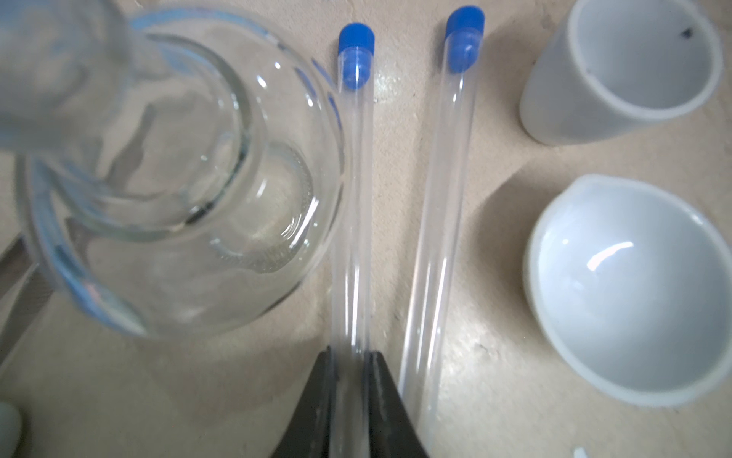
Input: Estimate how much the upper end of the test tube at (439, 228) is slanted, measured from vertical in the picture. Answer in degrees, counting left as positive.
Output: -8
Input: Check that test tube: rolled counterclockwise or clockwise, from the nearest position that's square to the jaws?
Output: clockwise
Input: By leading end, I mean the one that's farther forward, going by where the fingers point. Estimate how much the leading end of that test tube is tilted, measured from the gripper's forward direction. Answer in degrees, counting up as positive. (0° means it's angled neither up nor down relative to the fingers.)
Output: 57
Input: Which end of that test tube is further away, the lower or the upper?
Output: the upper end
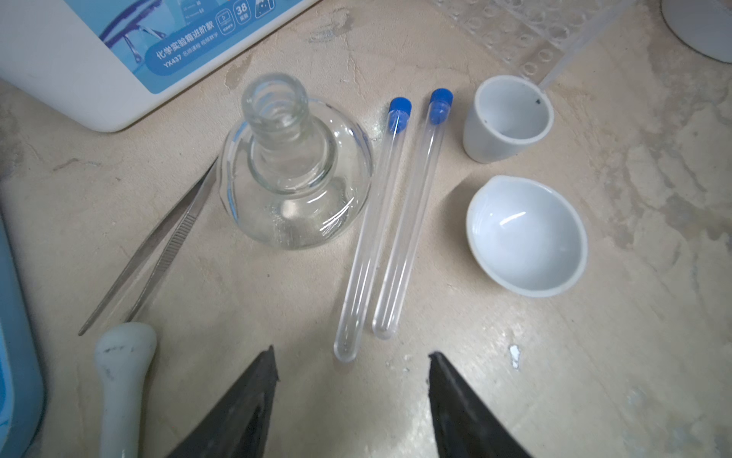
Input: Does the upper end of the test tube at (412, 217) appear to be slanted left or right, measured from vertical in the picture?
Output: right
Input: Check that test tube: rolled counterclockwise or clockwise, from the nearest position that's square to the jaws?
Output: clockwise
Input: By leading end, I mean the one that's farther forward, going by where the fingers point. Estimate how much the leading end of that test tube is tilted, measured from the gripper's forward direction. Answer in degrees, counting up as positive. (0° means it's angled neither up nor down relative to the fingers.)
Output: 50
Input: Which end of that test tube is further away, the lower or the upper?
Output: the upper end
